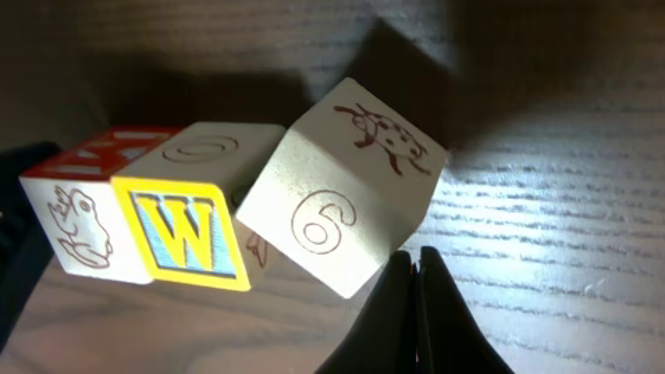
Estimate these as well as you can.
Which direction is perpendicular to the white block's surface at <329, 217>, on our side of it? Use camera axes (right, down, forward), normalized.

(-0.33, 0.45, -0.83)

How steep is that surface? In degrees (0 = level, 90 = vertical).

7°

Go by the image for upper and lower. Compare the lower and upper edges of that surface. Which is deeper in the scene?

lower

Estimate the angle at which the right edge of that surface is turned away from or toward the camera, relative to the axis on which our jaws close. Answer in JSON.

{"direction": "toward", "degrees": 10}

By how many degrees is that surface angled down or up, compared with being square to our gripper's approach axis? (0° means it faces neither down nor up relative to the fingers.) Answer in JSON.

{"direction": "up", "degrees": 5}

